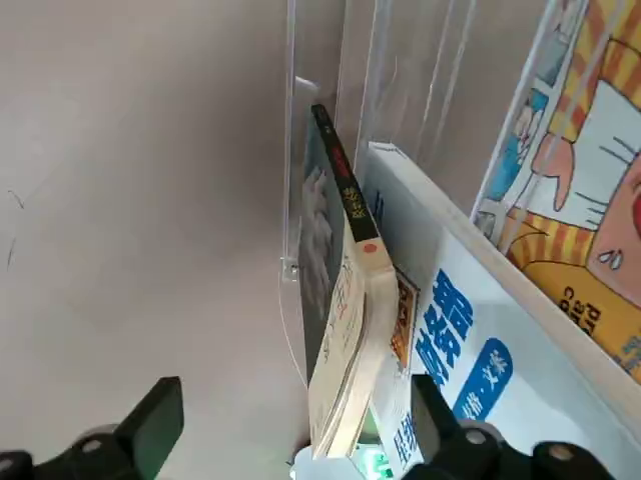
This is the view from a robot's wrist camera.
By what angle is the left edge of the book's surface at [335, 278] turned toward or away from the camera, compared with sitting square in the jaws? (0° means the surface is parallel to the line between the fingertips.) away by 78 degrees
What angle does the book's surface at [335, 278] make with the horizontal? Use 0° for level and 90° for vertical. 81 degrees
